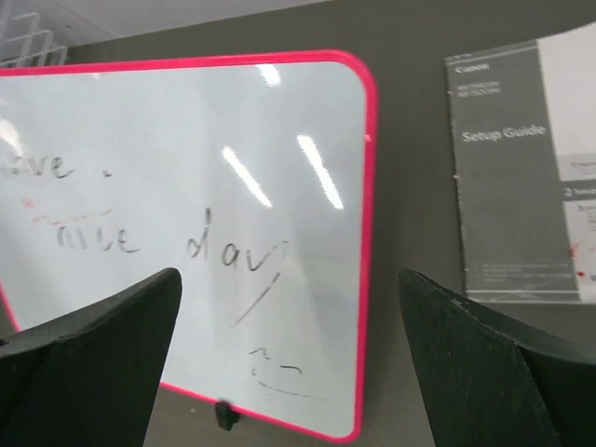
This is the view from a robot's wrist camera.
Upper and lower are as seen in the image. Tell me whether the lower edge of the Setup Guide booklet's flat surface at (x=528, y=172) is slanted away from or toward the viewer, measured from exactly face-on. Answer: toward
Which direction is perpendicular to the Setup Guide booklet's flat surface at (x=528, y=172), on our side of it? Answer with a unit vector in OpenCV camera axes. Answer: [-0.33, -0.26, -0.91]
